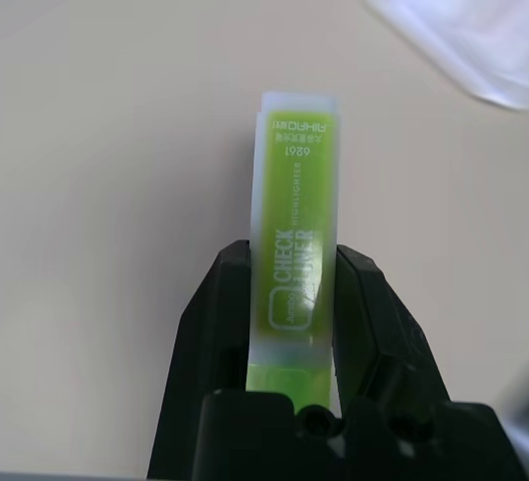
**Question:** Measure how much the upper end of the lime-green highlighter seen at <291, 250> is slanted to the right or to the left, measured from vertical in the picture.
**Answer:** To the right by 2 degrees

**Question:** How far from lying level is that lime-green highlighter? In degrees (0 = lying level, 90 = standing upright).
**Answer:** 3 degrees

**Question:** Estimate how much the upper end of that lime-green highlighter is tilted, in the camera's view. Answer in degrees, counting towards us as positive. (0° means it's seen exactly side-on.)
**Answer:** -5

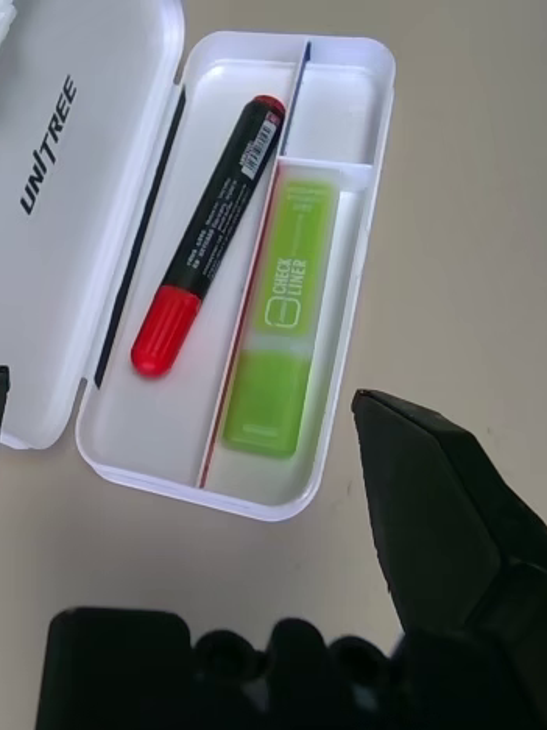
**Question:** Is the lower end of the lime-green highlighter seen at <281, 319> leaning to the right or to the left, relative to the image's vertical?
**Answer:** To the left

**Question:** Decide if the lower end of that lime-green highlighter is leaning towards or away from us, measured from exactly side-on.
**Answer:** Towards us

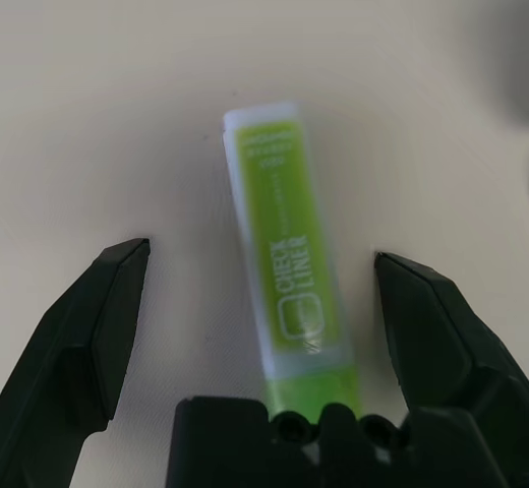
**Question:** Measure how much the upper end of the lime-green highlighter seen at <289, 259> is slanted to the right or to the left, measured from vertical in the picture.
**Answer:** To the left by 10 degrees

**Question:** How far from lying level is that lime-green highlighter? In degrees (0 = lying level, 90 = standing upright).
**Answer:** 1 degree

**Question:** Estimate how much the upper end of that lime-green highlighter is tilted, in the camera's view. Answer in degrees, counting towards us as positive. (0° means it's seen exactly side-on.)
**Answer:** -2

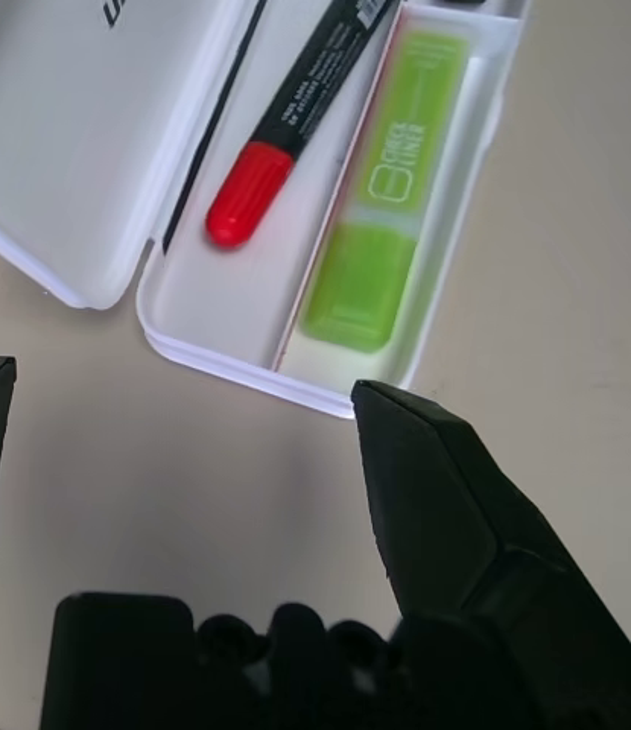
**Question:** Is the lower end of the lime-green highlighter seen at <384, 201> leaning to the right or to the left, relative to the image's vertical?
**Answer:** To the left

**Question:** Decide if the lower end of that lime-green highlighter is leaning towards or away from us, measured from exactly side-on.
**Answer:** Towards us

